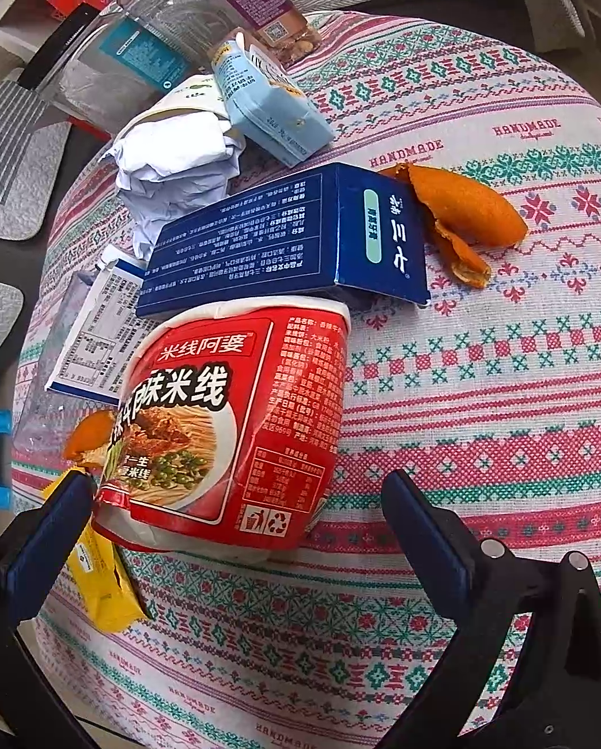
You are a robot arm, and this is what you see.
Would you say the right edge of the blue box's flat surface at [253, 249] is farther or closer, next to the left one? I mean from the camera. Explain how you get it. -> Normal (right, down, forward): [-0.47, -0.18, -0.87]
Result: closer
